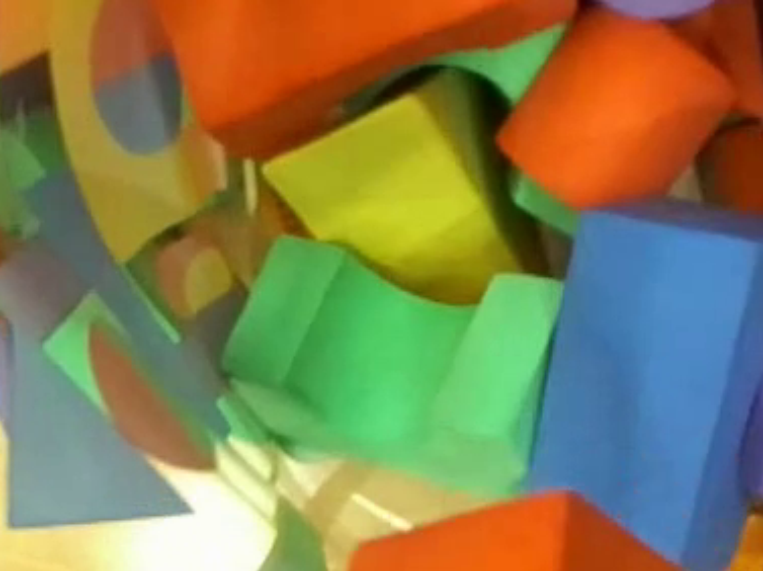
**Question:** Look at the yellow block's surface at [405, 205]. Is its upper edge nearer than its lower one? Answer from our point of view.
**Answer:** Yes.

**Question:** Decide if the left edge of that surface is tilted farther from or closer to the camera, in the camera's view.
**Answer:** Farther from the camera.

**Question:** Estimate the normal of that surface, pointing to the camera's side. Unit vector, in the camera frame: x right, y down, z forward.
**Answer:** x=-0.25, y=0.64, z=-0.73

